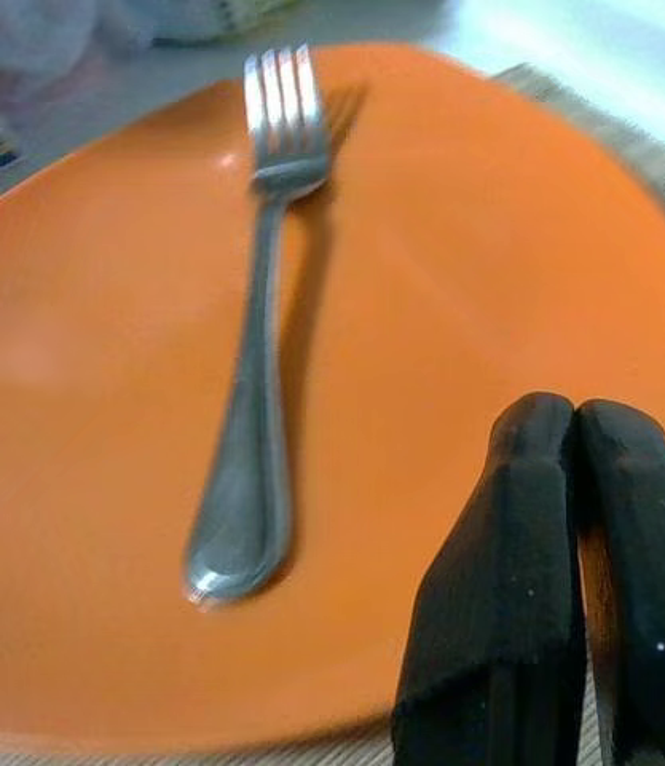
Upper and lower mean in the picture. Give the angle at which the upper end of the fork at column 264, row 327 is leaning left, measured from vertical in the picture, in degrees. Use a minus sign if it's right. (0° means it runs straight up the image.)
-7
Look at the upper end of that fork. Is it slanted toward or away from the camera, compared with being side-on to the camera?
away from the camera
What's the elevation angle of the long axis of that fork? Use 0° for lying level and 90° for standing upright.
2°
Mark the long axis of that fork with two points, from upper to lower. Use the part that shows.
column 298, row 43 and column 233, row 603
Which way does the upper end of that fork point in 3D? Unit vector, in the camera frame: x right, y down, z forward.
[0.02, -0.80, 0.60]
